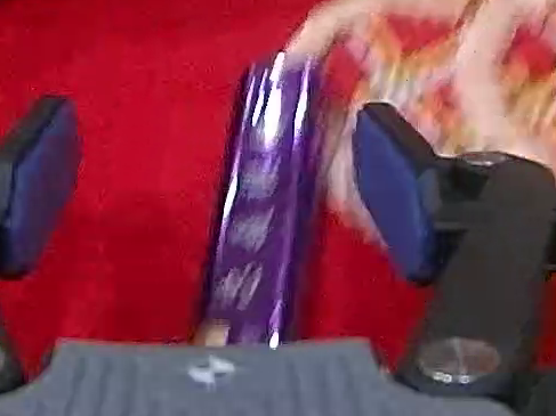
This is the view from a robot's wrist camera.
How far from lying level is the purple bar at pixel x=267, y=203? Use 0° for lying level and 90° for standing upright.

3 deg.

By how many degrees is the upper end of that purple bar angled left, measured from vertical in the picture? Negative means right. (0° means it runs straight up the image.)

-10

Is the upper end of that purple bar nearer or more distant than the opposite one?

More distant.

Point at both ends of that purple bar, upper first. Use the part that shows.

x=292, y=55 and x=241, y=350

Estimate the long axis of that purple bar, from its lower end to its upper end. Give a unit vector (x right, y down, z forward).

x=0.13, y=-0.82, z=0.56

